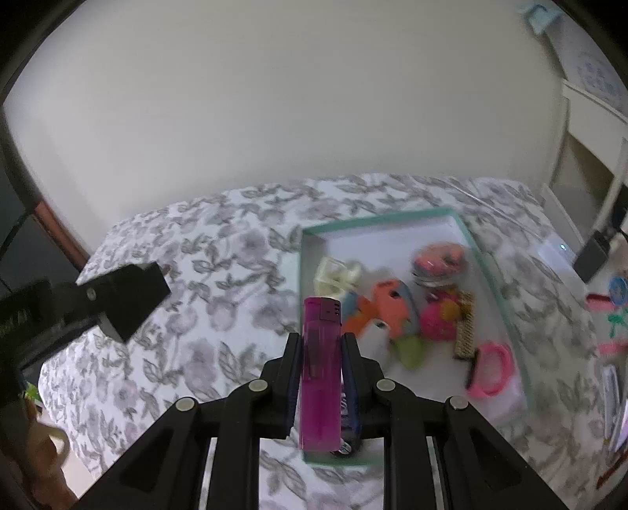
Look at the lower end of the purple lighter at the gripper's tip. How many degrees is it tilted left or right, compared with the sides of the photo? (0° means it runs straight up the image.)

0 deg

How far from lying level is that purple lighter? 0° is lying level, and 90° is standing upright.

7 deg

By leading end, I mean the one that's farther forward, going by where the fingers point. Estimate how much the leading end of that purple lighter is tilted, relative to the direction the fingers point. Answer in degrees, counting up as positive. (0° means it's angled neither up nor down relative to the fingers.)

45

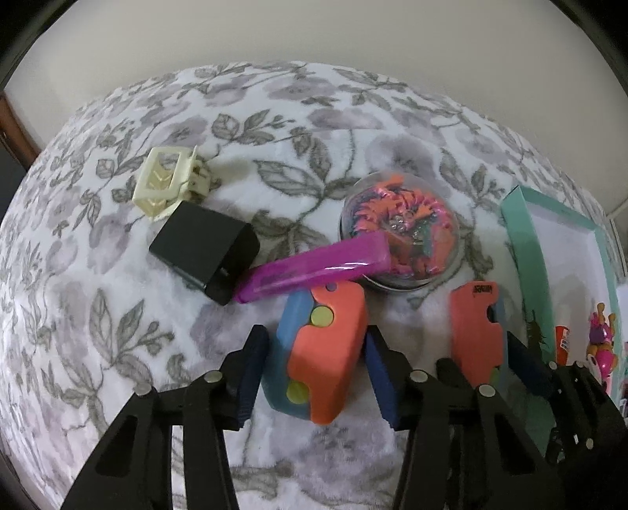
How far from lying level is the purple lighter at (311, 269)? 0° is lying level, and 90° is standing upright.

26 deg

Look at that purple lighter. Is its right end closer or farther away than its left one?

Closer

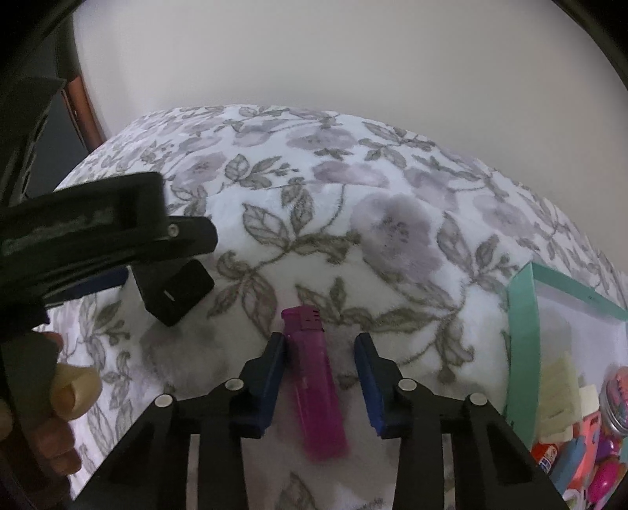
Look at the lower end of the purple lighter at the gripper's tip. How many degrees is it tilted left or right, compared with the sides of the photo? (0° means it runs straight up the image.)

12 deg right

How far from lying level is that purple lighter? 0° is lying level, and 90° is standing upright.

6 deg

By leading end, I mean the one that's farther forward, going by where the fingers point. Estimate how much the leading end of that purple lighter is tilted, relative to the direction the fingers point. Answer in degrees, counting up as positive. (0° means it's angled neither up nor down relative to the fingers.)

50

